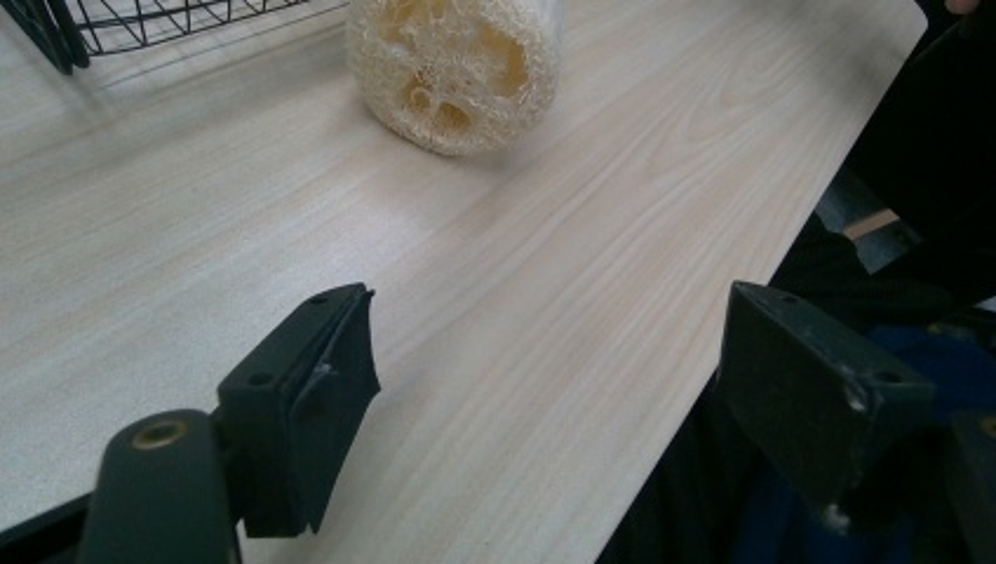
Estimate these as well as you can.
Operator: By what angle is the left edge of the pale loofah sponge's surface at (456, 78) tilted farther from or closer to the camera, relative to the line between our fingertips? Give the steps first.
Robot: Normal (right, down, forward): (-0.21, 0.80, -0.57)
Line between the fingertips: (1.00, 0.00, 0.00)
Result: Farther by 12 deg
